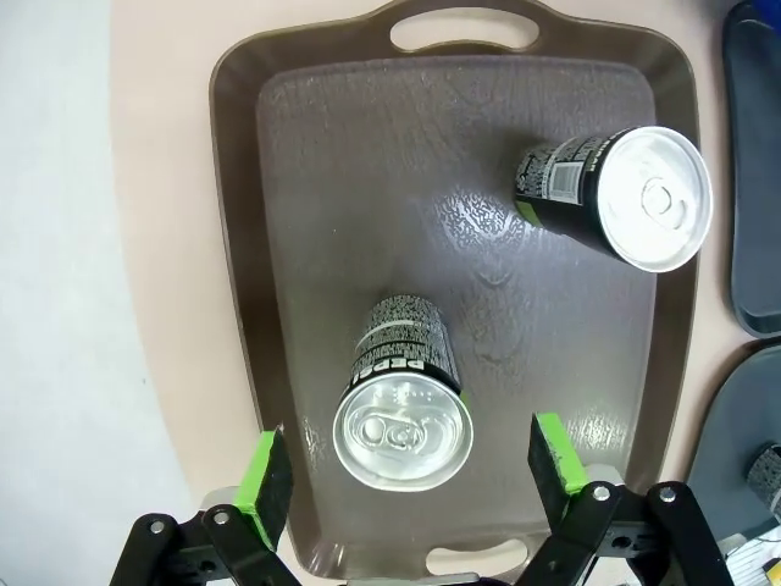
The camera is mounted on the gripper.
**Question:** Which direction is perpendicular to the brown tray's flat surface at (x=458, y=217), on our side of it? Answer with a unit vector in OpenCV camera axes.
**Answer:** x=-0.02, y=0.28, z=-0.96

